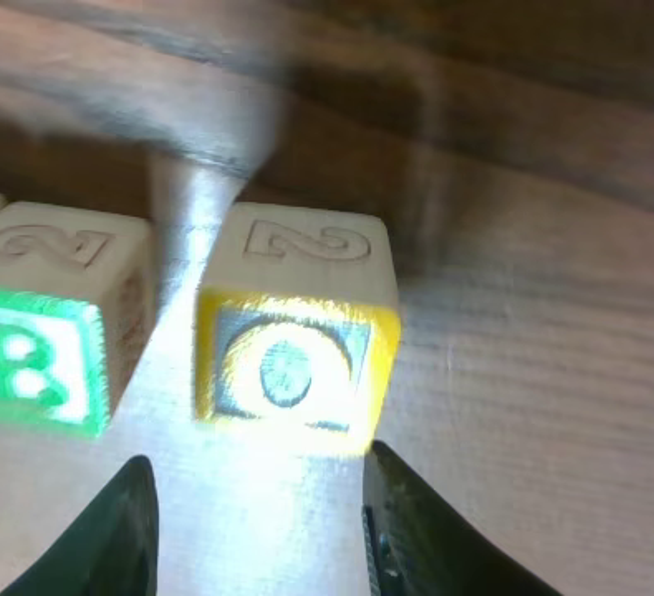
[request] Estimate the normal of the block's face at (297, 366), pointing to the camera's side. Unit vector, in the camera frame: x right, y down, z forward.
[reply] x=-0.01, y=0.46, z=-0.89
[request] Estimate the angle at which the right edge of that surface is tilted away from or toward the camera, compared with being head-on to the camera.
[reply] toward by 5°
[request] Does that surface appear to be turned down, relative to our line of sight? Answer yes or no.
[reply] yes
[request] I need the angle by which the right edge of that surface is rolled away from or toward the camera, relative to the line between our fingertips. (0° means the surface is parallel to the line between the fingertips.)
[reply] toward by 8°
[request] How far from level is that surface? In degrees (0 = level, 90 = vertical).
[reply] 5°
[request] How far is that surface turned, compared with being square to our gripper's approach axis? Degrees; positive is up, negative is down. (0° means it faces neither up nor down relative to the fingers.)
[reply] -3
